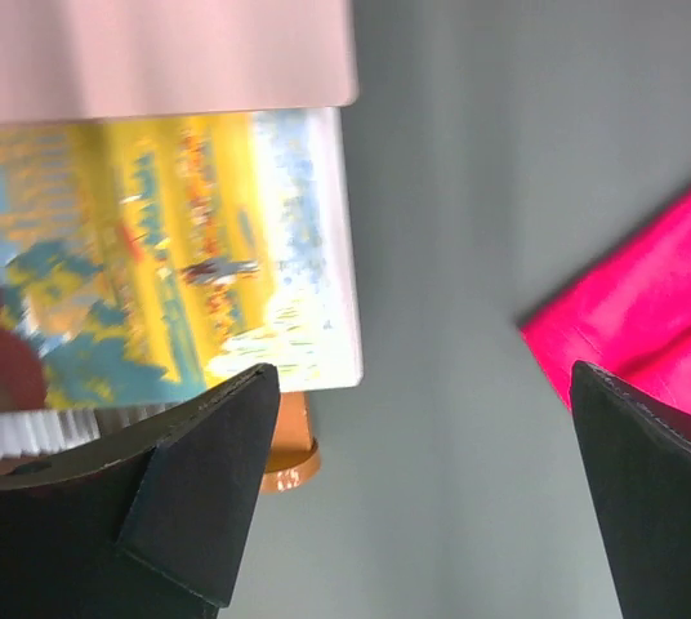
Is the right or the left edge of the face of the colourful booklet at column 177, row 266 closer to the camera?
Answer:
Right
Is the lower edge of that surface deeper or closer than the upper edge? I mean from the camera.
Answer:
Deeper
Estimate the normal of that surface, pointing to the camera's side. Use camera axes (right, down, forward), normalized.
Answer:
x=-0.13, y=0.24, z=-0.96
